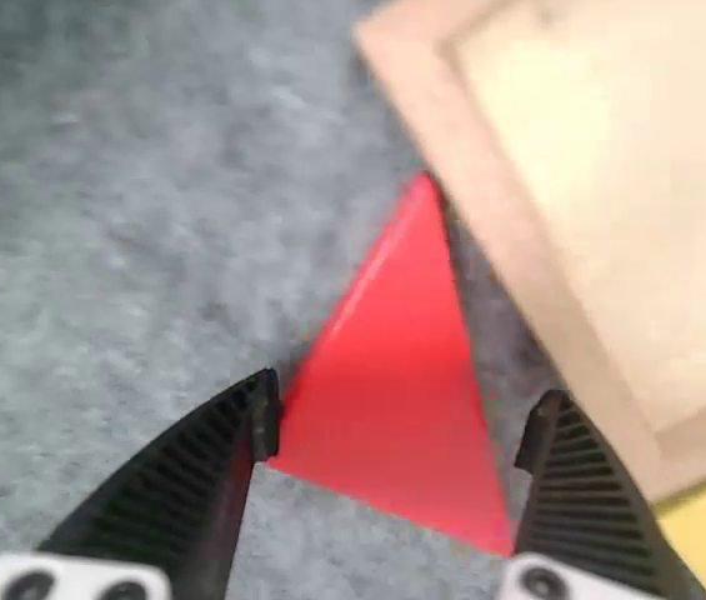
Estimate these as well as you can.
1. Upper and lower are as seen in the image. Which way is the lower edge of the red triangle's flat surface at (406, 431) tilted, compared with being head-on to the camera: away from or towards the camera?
away
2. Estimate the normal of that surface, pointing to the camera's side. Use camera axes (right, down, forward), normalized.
x=0.04, y=0.38, z=-0.92
